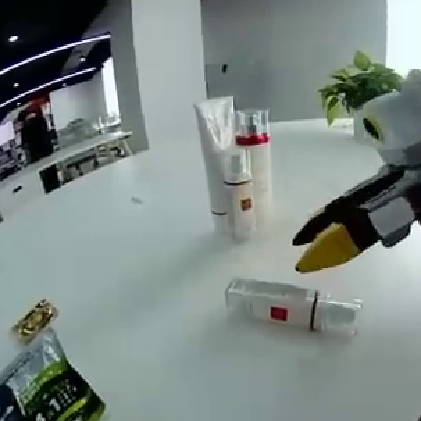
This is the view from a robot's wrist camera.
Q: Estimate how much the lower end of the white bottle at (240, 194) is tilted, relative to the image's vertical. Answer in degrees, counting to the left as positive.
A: -6
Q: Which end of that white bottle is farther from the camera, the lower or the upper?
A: the lower end
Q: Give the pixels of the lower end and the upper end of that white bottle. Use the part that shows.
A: (245, 239) and (235, 149)
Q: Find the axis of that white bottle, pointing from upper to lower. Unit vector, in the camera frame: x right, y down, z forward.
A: [0.16, 0.93, 0.32]
